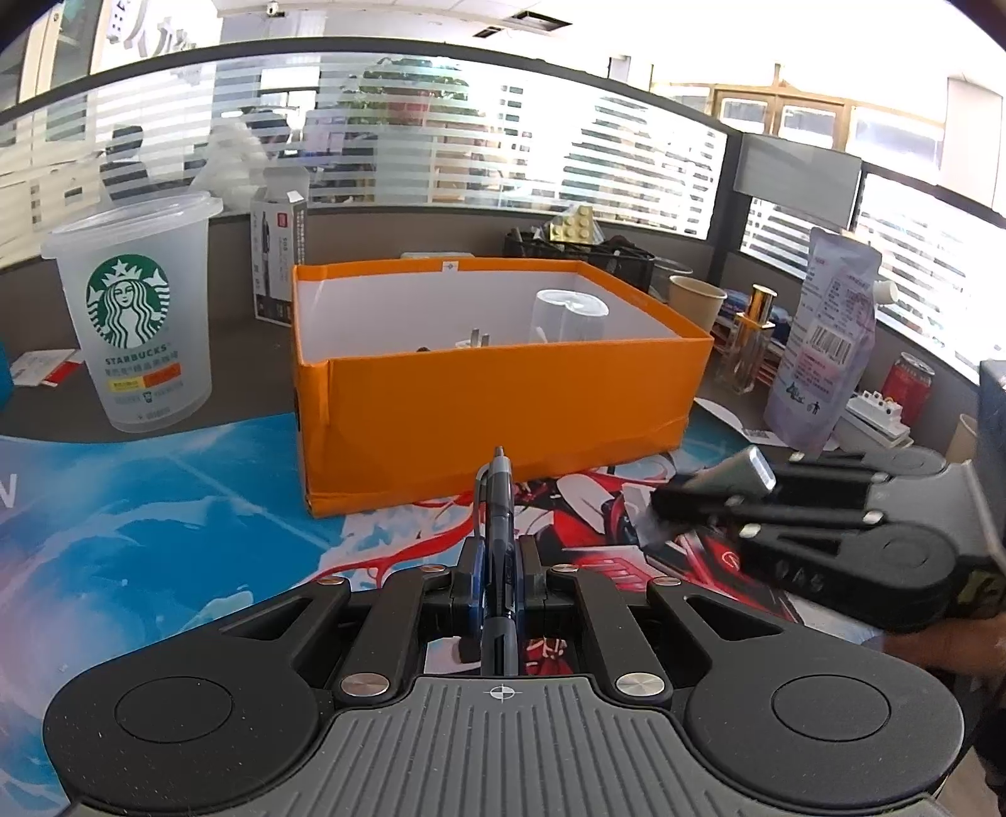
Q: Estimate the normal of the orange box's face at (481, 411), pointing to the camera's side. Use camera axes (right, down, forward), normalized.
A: x=0.40, y=0.50, z=-0.77
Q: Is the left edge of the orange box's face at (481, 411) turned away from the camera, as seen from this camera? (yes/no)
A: No
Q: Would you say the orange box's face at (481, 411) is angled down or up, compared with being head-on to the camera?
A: Down
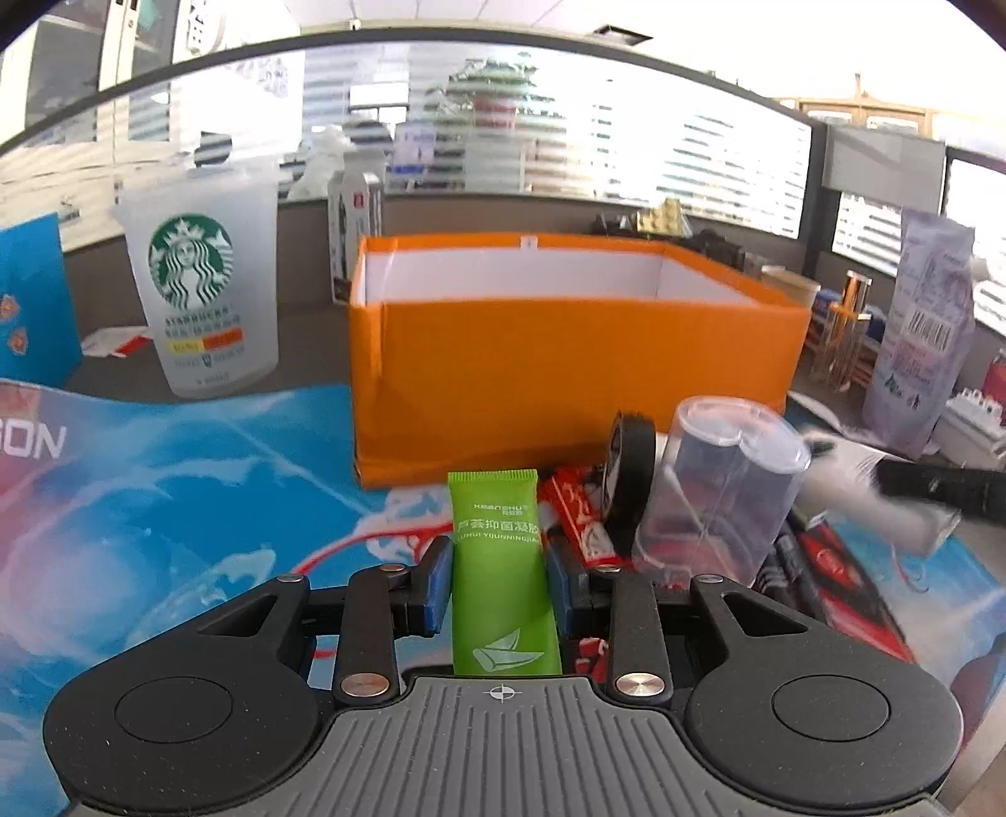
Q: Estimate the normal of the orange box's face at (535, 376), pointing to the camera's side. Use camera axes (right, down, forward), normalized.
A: x=0.22, y=0.48, z=-0.85
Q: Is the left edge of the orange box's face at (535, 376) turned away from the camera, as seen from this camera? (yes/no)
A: No
